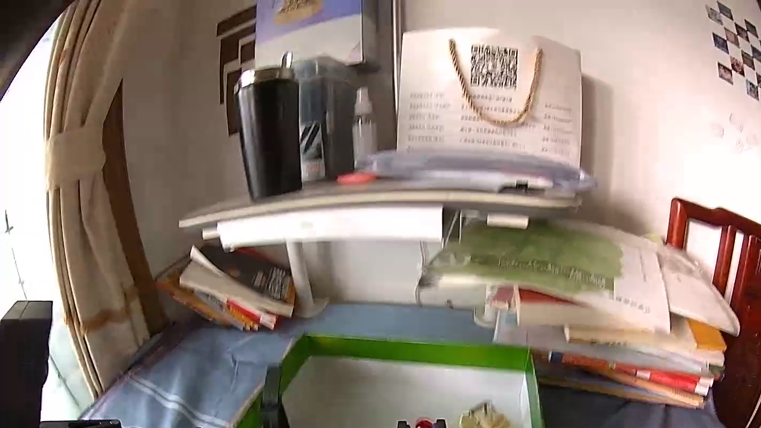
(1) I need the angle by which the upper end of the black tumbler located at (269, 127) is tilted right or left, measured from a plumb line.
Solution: right by 2°
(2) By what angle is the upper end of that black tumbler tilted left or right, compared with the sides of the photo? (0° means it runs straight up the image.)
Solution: left by 4°
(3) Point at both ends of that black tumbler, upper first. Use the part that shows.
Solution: (267, 59) and (276, 196)
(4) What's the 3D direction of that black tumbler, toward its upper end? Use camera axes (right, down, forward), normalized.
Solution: x=-0.05, y=-0.97, z=-0.25
